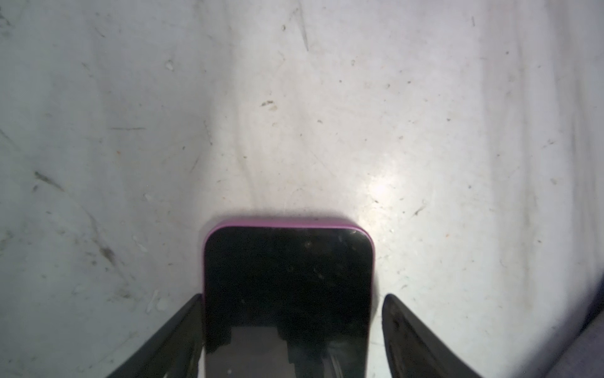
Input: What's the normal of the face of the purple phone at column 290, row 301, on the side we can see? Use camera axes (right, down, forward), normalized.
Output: [0.06, 0.13, -0.99]
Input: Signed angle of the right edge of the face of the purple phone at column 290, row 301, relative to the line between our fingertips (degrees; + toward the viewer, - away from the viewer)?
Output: -2
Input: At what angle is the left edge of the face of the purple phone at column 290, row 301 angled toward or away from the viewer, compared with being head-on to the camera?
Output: 1 degree toward
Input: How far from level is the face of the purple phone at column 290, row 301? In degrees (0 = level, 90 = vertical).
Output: 2 degrees
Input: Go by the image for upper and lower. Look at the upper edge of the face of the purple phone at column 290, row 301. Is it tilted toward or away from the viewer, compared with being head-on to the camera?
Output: Toward
